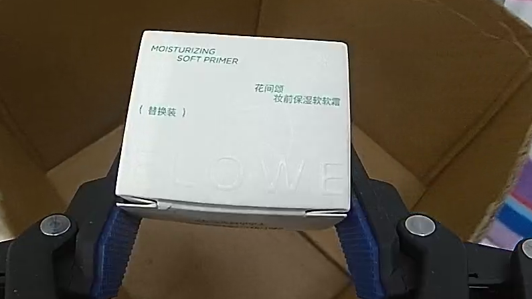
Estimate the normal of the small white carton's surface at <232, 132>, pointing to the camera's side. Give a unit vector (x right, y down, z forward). [0.05, -0.20, -0.98]
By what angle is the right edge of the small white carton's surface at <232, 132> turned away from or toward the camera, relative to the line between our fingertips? toward by 2 deg
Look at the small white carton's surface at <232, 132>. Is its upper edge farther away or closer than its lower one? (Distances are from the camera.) farther away
